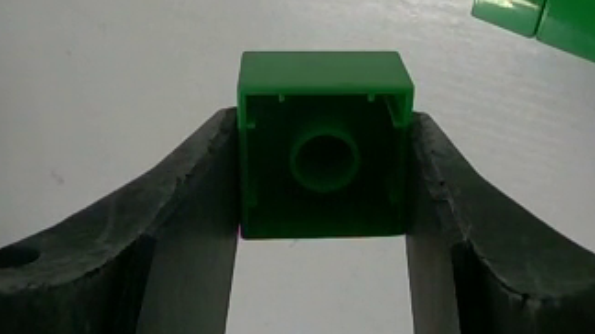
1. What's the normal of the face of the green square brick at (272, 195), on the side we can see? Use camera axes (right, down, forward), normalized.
(0.02, 0.33, -0.94)
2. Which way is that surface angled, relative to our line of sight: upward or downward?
Down.
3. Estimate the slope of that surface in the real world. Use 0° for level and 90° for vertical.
37°.
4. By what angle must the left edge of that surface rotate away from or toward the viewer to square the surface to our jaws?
Turn it 6° away from the viewer.
